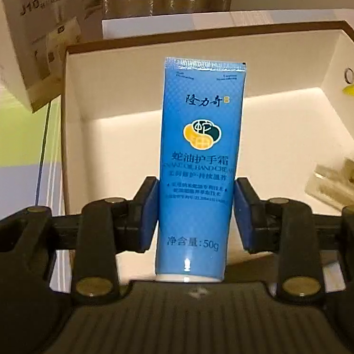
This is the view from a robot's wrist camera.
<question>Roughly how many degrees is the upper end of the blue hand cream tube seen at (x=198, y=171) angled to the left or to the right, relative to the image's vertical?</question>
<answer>Right by 6°</answer>
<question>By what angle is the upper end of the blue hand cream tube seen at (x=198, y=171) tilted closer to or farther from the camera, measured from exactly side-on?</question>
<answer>Closer by 12°</answer>
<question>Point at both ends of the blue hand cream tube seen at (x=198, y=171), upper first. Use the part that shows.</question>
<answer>(x=209, y=59) and (x=187, y=283)</answer>
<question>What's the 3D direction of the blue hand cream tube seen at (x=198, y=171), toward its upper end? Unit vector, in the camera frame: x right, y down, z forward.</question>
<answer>(0.09, -0.97, -0.21)</answer>
